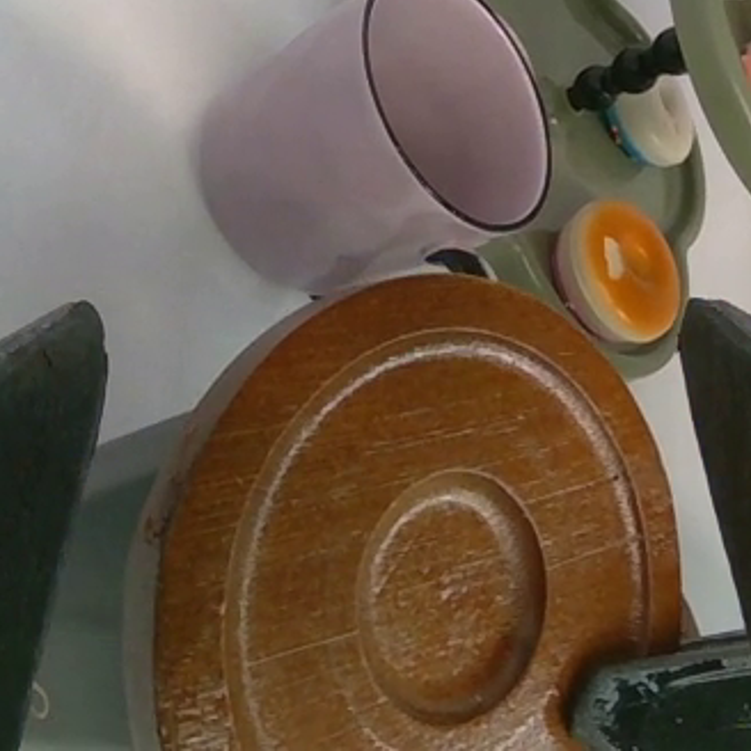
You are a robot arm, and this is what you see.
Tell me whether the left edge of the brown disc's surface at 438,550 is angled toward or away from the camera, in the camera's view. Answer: Toward
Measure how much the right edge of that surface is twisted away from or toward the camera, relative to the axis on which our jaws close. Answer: Away by 30°
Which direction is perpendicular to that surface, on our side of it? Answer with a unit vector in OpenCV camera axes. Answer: [0.47, -0.08, -0.88]
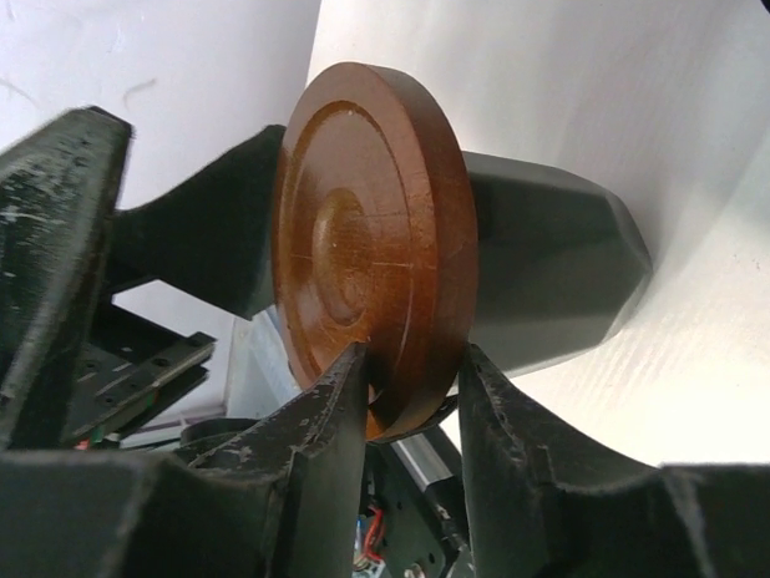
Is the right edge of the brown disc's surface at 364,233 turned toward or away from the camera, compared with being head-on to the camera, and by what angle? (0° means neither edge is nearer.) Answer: Toward by 61°
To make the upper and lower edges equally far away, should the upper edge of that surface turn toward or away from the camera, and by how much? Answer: Turn it away from the camera by 3°
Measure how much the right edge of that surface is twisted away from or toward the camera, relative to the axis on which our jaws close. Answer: Toward by 56°
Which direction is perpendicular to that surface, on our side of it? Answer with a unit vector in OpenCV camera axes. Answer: [-0.86, 0.08, -0.51]
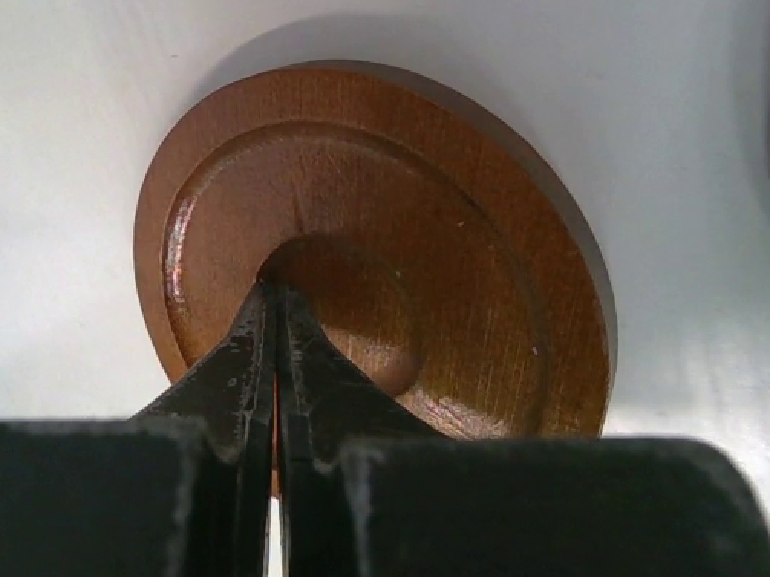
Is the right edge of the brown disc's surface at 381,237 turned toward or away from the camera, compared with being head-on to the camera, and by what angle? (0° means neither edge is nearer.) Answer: Toward by 26°
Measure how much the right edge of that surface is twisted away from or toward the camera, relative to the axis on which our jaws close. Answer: Toward by 33°
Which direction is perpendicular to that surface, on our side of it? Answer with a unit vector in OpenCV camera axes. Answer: [-0.42, 0.35, -0.84]
